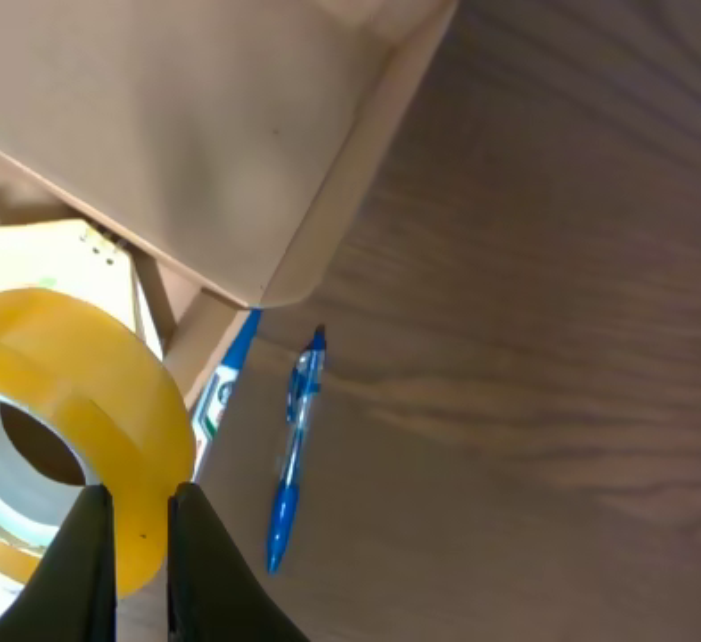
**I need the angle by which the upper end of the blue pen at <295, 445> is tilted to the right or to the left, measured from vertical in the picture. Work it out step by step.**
Ends: upper <315, 324>; lower <273, 573>
Result: to the right by 10°

